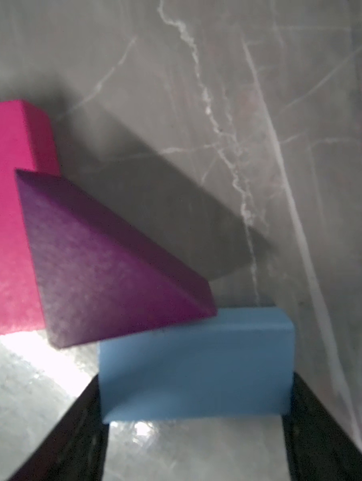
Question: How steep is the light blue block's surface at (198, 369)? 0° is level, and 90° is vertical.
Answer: 1°

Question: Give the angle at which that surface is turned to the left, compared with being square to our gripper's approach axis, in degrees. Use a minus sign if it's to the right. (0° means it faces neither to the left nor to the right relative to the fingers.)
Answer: -3

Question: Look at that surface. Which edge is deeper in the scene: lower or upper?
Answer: lower

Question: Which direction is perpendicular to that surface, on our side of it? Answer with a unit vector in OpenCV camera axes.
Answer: [0.04, 0.12, -0.99]

